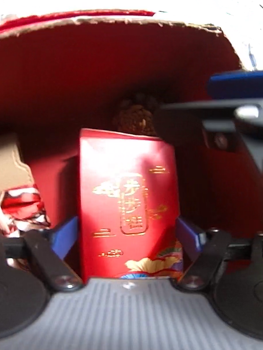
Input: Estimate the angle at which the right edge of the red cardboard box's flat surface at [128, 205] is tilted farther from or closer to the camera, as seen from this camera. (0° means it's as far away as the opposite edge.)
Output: 14 deg farther
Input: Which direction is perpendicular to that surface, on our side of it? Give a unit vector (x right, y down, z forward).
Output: (0.26, -0.02, -0.97)
